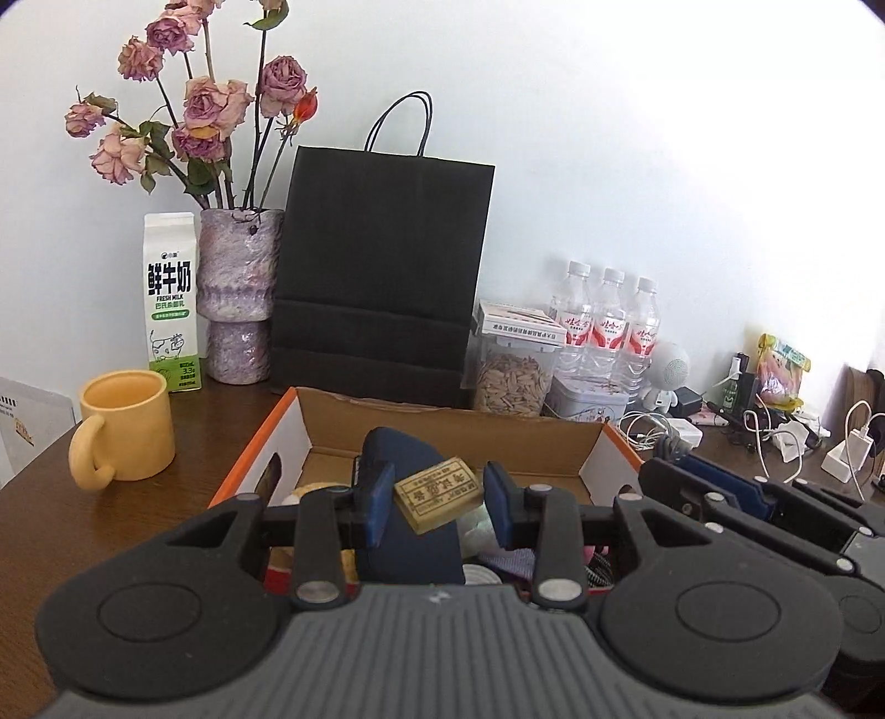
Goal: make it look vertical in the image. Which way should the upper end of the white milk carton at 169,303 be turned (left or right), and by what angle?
turn it right by 3 deg

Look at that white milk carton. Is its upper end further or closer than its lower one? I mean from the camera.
closer

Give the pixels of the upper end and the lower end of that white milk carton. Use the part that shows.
169,212 and 177,393

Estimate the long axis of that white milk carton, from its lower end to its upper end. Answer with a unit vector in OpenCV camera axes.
[0.10, -0.95, -0.30]

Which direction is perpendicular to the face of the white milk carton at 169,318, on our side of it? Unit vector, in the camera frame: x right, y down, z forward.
[0.65, 0.31, -0.70]

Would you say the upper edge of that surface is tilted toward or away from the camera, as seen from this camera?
toward

